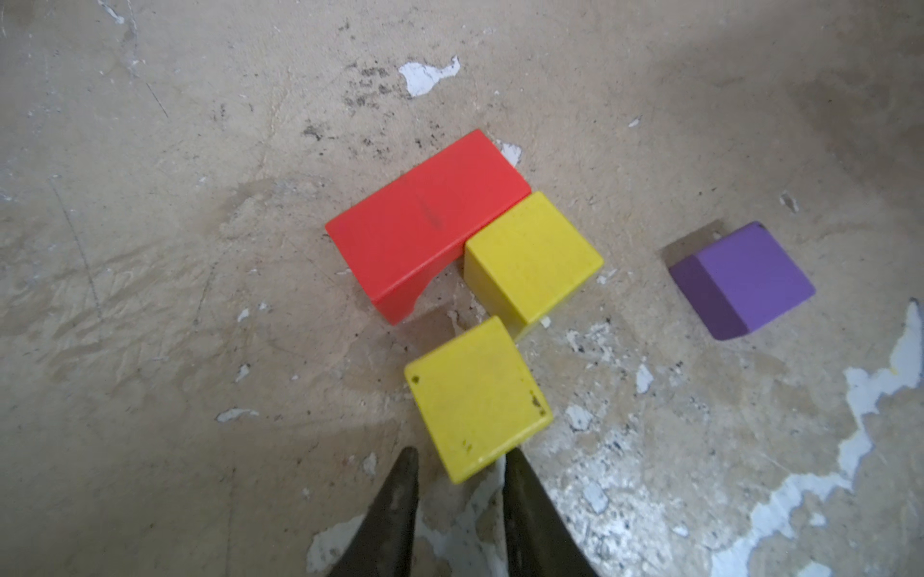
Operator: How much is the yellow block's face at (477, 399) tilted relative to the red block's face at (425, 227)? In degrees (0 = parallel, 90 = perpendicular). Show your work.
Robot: Normal (right, down, forward): [-0.01, -0.35, -0.94]
Other normal: [0.02, -0.32, -0.95]
Result: 2 degrees.
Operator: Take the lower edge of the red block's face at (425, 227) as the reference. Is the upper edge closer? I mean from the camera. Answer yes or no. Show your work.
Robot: Normal (right, down, forward): [0.02, -0.32, -0.95]
Result: No.
